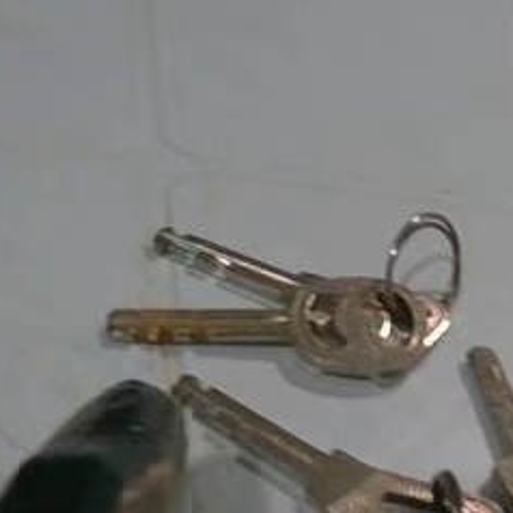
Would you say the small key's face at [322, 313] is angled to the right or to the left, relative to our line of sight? Right
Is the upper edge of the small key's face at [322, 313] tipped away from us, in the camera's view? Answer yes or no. Yes
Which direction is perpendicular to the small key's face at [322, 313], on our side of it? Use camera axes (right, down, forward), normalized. [0.12, -0.75, -0.65]
